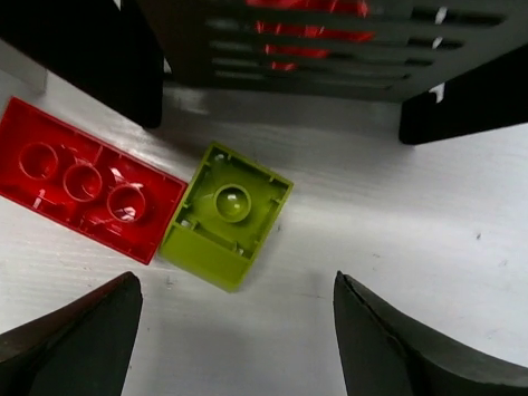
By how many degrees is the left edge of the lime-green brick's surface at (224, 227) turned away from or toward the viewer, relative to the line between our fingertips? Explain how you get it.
Normal (right, down, forward): x=0.07, y=-0.01, z=-1.00
Line between the fingertips: x=1.00, y=0.01, z=0.02
Result: Toward the viewer by 3°
